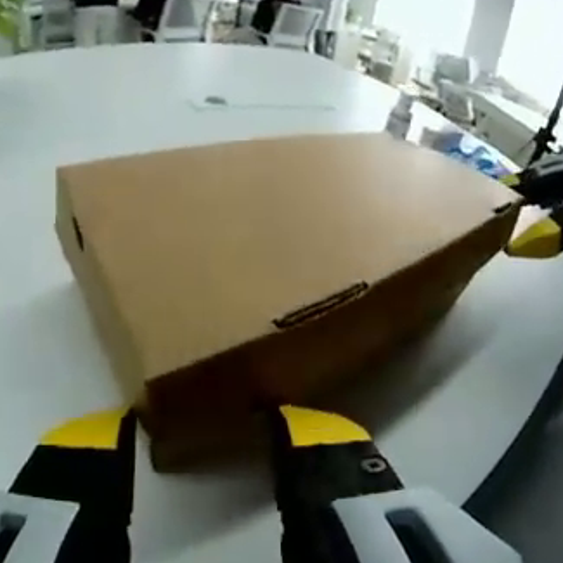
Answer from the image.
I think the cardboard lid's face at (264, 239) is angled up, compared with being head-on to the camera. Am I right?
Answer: yep
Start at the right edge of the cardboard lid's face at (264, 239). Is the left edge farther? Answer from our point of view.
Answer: nope
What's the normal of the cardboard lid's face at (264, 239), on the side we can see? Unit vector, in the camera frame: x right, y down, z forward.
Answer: x=0.16, y=-0.71, z=-0.68
